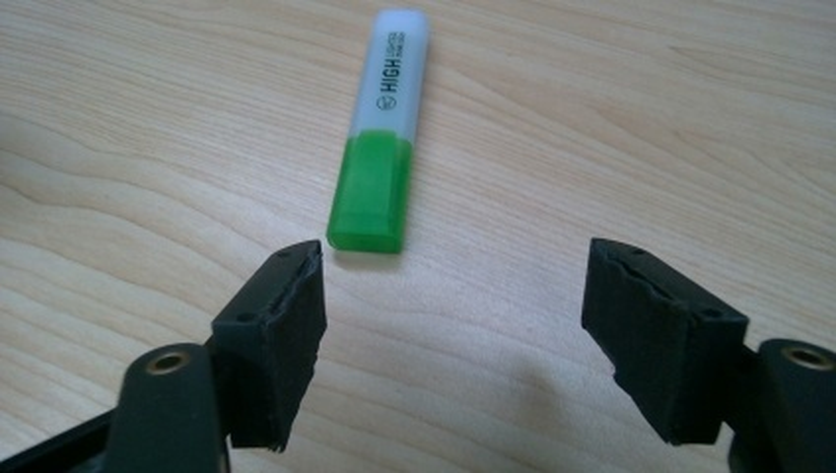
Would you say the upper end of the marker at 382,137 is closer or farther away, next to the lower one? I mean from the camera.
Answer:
Farther away.
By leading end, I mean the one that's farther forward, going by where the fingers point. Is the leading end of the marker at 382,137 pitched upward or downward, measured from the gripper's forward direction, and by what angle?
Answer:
41° upward.
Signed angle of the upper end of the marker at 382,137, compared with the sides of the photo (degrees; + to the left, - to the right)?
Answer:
-10
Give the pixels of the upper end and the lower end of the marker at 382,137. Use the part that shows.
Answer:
404,7 and 362,253
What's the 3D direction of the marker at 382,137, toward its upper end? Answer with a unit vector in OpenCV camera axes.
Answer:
(0.08, -0.86, 0.51)
